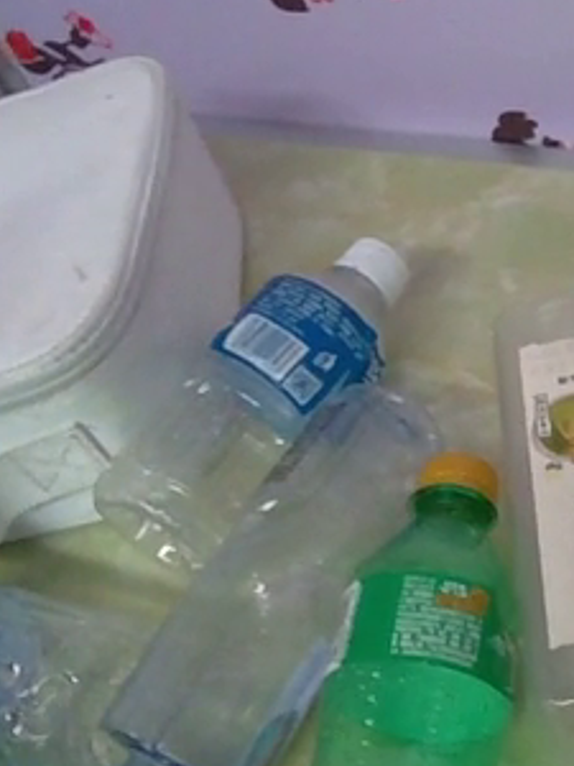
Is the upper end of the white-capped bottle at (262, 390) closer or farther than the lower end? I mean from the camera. Farther.
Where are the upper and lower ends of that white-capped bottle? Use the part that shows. (387, 244) and (133, 541)
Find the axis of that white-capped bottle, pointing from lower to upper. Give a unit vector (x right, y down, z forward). (0.60, -0.72, 0.36)
